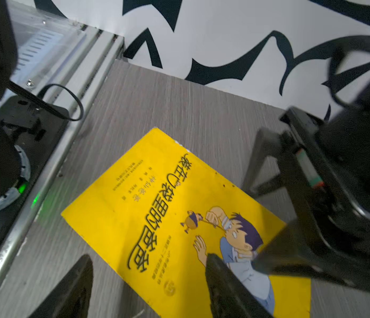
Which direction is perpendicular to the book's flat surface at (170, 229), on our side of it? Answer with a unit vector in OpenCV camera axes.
x=0.34, y=-0.55, z=-0.76
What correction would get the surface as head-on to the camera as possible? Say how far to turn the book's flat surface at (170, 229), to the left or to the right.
Turn it left by 17°.
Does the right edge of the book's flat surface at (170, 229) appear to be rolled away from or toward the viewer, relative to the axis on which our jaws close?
Away.
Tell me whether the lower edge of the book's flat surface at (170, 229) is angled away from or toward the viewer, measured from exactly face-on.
Toward.
